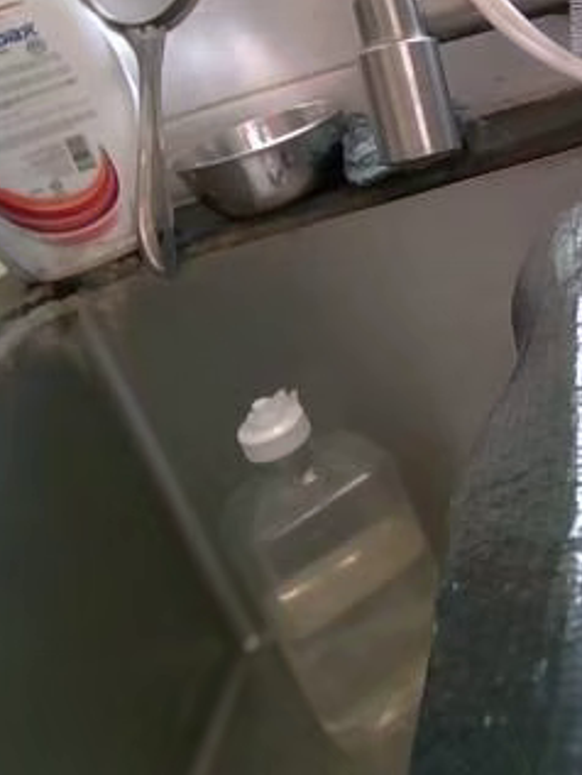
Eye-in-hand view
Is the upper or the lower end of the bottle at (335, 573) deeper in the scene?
Lower.
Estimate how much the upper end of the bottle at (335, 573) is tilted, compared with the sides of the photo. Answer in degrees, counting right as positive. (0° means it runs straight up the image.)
-19
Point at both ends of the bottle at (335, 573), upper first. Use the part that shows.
(275, 393) and (402, 771)
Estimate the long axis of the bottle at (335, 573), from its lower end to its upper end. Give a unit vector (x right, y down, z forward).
[-0.31, -0.89, -0.33]
